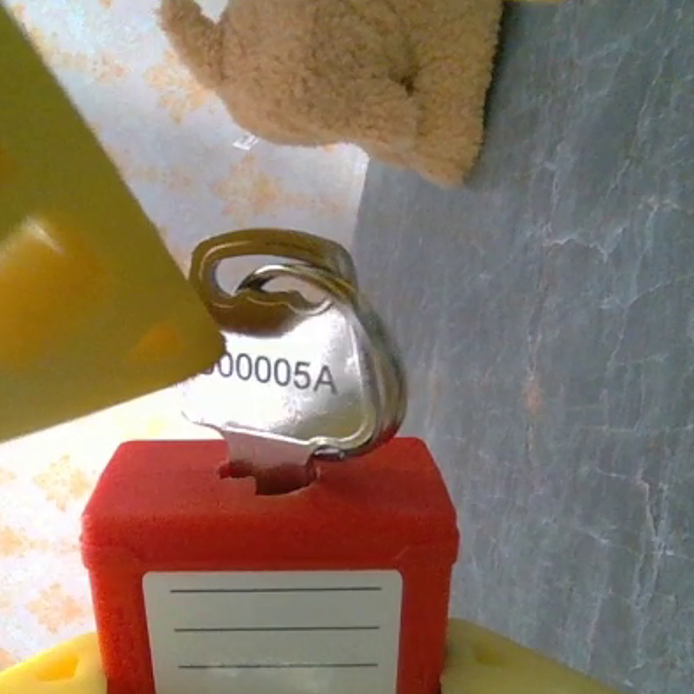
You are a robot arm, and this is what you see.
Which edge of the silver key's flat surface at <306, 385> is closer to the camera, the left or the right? Right
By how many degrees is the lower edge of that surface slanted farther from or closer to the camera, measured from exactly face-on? Farther by 14 deg
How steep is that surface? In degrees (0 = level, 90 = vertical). 71 deg
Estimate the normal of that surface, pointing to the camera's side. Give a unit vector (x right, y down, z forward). (-0.09, 0.18, -0.98)
